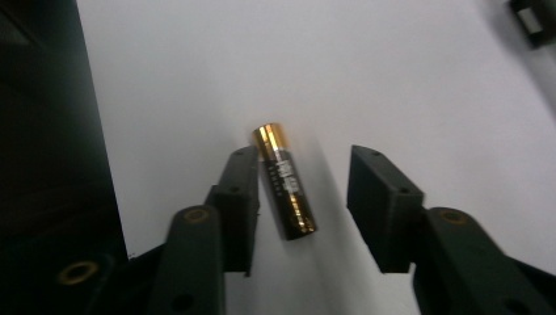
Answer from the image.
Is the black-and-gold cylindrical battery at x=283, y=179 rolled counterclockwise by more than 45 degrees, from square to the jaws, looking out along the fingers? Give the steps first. Ends: upper x=265, y=124; lower x=301, y=236
Axis, lower to upper (right, down, forward): (-0.31, -0.94, 0.16)
Fingers: (-0.01, -0.31, 0.95)
Result: No.
